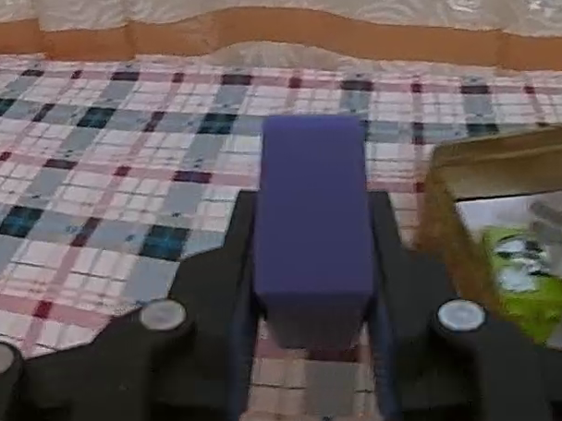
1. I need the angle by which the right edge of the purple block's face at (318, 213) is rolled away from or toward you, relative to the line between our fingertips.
0°.
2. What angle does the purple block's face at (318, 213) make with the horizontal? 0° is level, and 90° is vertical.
20°.
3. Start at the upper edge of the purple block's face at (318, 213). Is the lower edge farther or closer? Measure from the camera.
Closer.
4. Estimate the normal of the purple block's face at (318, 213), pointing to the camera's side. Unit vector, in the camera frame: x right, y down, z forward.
(-0.02, -0.47, -0.88)
